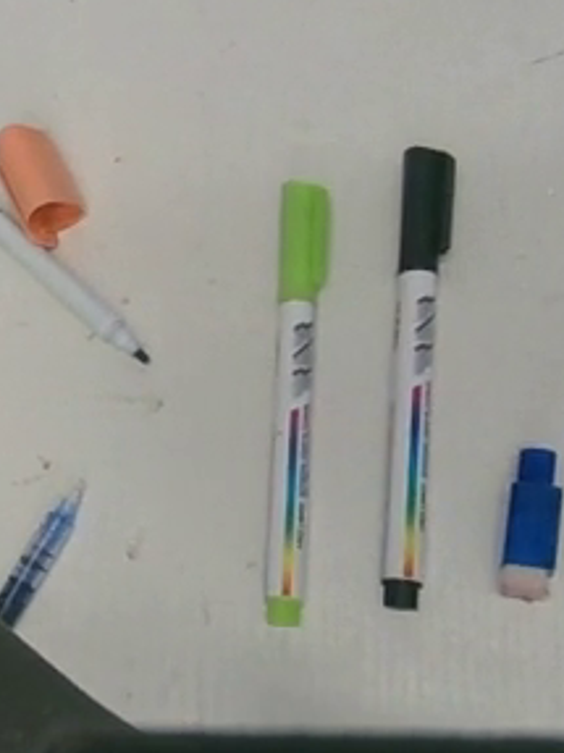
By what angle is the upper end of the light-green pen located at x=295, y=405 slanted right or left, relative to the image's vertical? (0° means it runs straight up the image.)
3° right
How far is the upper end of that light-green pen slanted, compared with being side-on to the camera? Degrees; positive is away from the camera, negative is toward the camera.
17
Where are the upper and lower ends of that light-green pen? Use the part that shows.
x=304, y=181 and x=284, y=626
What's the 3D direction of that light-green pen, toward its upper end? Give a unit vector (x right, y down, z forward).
(0.04, -0.95, 0.31)
